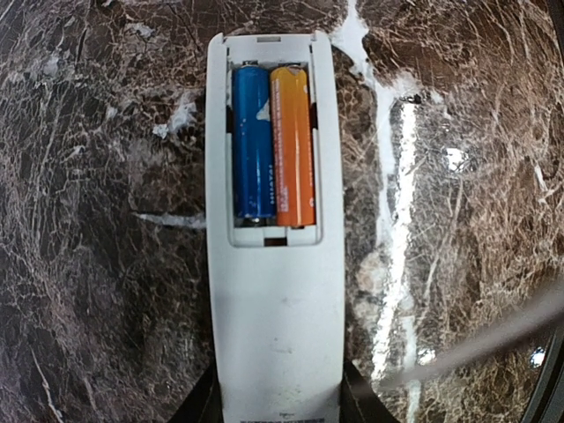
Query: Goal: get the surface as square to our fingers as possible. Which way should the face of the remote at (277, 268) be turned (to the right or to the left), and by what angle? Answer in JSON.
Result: {"turn": "left", "degrees": 1}
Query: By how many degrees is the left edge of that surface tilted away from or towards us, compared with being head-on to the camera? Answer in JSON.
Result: {"direction": "none", "degrees": 0}
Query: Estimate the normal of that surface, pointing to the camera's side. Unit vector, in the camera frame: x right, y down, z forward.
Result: (0.02, -0.04, -1.00)
